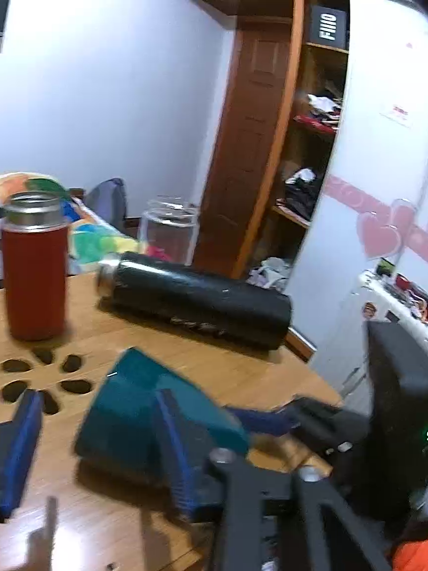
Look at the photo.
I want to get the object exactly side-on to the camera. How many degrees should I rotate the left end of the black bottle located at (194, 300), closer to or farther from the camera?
turn it 4° farther from the camera
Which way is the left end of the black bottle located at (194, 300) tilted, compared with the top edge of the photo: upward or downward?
upward
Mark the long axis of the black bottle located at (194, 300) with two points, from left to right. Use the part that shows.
(97, 274) and (289, 328)
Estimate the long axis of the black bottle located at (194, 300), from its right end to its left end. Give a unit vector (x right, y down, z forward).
x=-0.96, y=-0.26, z=-0.12
